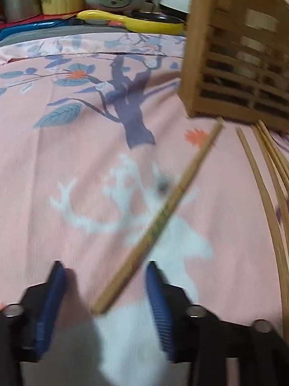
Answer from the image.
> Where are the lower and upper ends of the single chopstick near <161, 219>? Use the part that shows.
<94, 315> and <221, 118>
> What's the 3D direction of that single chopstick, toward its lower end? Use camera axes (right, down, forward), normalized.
[-0.49, 0.64, -0.59]
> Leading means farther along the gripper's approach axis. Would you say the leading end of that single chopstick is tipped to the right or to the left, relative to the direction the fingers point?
Right
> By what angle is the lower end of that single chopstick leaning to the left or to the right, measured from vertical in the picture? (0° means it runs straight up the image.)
33° left
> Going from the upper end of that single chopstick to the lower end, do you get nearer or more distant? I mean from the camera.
Nearer
